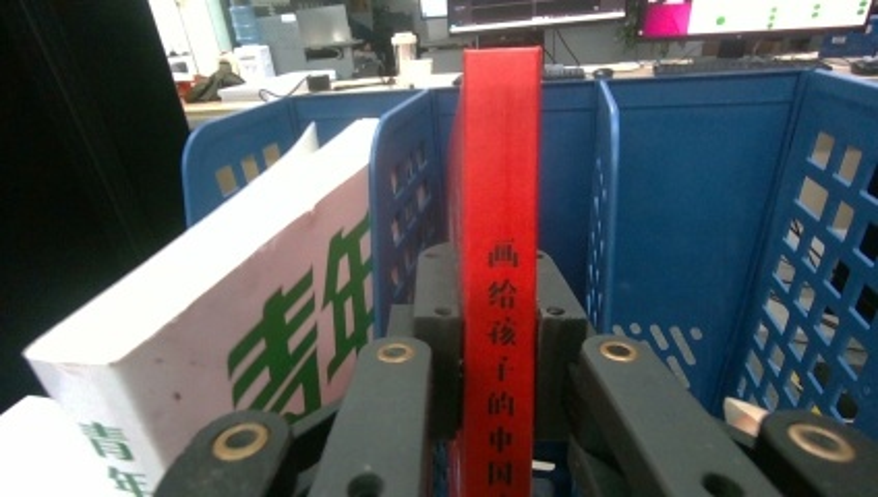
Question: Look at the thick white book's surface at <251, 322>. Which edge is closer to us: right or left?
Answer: left

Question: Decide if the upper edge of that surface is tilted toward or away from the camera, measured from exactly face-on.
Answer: toward

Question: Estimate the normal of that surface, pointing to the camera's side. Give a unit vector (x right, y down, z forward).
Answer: (0.97, 0.07, -0.23)

